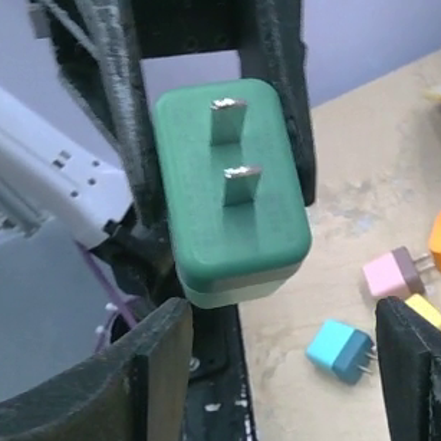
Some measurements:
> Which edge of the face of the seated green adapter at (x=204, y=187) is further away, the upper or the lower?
the upper edge
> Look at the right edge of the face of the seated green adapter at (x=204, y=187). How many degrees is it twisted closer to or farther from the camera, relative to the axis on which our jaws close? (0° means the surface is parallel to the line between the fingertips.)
farther from the camera by 7 deg
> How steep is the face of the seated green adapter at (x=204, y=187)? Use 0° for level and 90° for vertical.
40 deg
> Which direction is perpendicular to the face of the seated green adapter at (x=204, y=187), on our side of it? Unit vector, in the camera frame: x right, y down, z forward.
[0.00, -0.28, -0.96]
